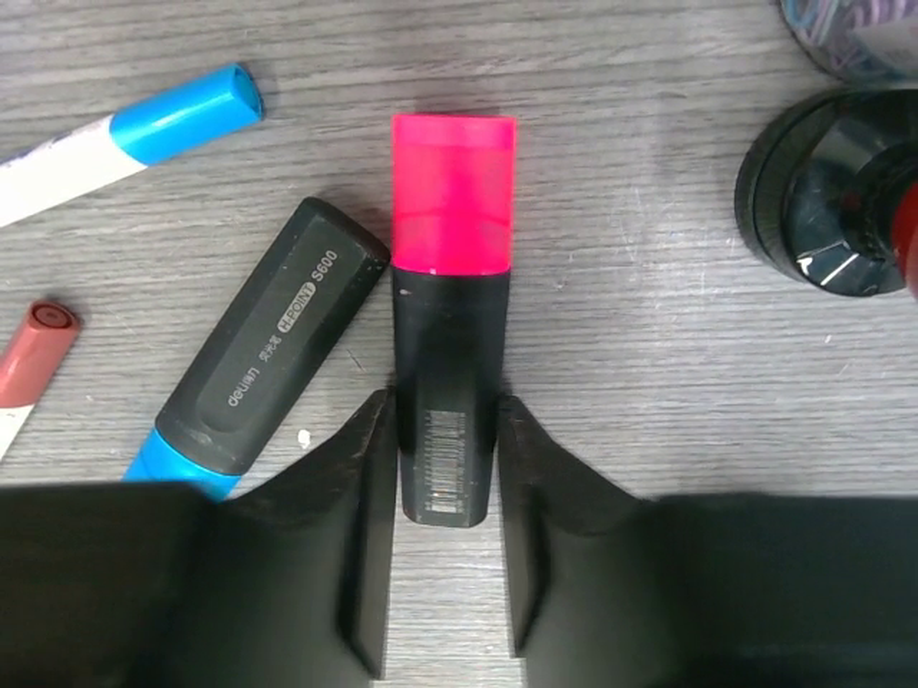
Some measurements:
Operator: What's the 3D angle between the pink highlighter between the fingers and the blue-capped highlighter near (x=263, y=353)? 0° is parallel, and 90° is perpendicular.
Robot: 36 degrees
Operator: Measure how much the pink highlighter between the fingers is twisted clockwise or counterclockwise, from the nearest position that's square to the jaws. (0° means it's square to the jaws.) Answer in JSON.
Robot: {"direction": "CW", "degrees": 2}
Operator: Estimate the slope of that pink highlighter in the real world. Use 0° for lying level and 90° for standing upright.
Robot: 1 degree
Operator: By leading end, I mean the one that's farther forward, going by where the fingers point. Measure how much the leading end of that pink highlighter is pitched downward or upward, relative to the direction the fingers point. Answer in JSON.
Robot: {"direction": "up", "degrees": 63}
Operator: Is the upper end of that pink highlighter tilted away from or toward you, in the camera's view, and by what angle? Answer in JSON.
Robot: {"direction": "toward", "degrees": 24}
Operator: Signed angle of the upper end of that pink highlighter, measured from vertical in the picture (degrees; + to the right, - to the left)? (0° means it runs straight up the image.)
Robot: 2
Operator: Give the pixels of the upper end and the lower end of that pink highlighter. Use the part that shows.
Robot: (x=457, y=116) and (x=441, y=526)
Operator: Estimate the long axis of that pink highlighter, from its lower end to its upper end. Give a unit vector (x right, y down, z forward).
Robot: (0.04, -0.92, -0.40)
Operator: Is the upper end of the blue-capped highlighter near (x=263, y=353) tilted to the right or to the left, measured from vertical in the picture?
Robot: right
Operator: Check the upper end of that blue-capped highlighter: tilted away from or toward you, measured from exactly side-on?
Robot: toward
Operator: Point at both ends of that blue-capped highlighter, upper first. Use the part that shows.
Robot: (x=356, y=223) and (x=160, y=499)
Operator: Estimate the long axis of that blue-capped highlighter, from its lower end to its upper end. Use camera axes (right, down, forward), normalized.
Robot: (0.62, -0.75, -0.25)
